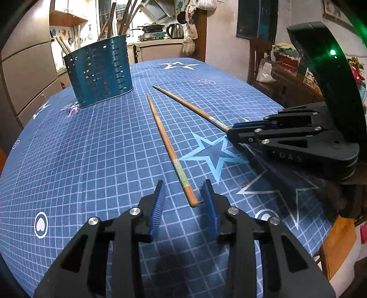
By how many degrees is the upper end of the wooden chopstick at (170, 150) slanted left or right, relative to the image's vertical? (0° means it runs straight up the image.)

left by 23°

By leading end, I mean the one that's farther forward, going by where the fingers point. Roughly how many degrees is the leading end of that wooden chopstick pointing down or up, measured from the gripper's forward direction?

up by 32°

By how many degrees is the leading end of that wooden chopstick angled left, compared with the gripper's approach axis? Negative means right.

24

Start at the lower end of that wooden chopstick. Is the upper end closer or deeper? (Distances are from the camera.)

deeper

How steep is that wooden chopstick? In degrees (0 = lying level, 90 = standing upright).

0°

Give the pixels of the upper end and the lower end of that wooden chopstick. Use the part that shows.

(147, 94) and (195, 206)

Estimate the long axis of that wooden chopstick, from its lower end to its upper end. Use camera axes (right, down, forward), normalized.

x=-0.35, y=-0.67, z=0.65

